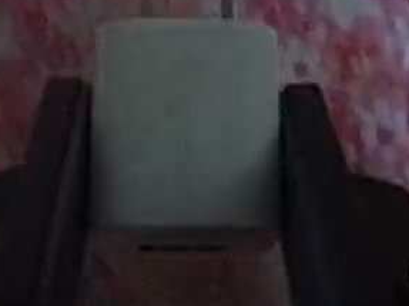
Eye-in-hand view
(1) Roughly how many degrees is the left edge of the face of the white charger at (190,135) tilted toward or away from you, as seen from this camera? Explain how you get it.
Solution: Normal (right, down, forward): x=0.00, y=-0.21, z=-0.98
Result: 1° away
